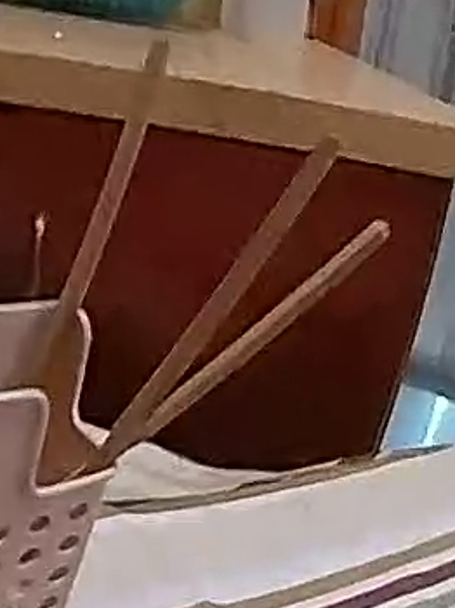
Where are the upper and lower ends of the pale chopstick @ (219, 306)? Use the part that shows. (333, 138) and (95, 466)
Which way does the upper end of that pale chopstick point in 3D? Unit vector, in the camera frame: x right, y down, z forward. (0.61, -0.79, 0.02)
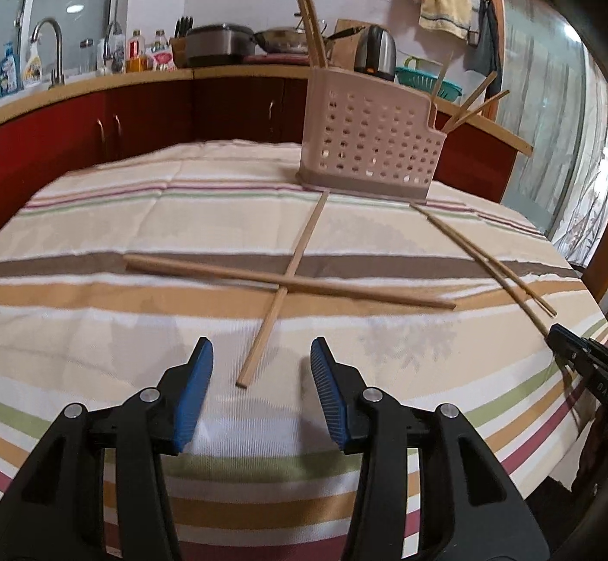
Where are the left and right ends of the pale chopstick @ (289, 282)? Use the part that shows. (123, 258) and (454, 307)
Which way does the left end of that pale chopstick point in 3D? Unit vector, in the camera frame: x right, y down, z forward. (-0.99, -0.15, -0.09)
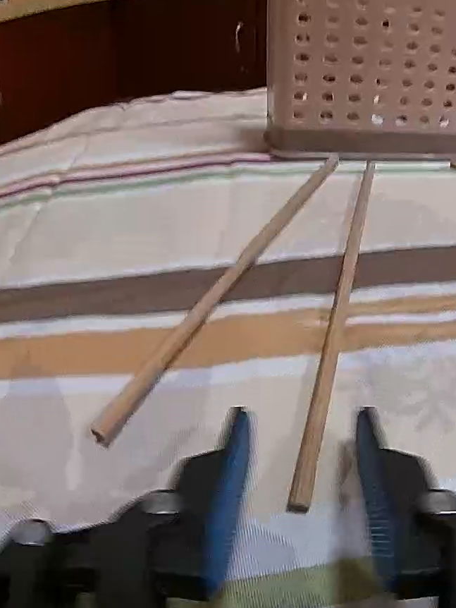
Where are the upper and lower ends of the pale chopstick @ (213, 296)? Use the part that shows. (338, 157) and (96, 441)
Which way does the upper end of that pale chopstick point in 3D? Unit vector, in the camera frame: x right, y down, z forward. (0.49, -0.60, 0.63)
